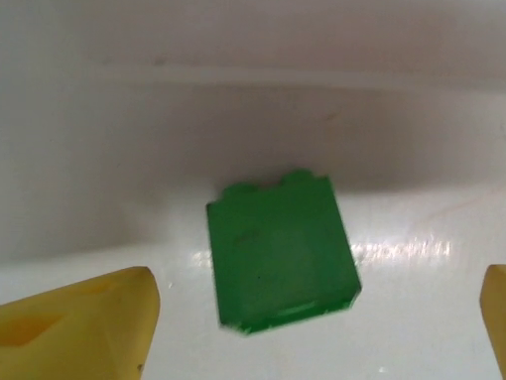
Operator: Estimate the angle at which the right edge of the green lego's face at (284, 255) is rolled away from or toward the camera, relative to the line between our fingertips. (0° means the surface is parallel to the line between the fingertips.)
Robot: 1 degree toward
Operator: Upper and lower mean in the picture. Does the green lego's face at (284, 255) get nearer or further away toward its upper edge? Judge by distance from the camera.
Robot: Further away
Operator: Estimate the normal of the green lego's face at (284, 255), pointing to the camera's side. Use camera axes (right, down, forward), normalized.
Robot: [-0.17, -0.37, -0.92]
